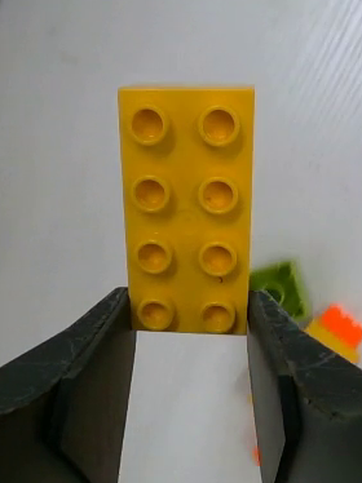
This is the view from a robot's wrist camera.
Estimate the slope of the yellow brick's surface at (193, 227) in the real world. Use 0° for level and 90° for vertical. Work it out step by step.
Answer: Normal (right, down, forward): [-0.11, 0.32, -0.94]
Up: [-0.37, 0.05, -0.93]
Result: 21°
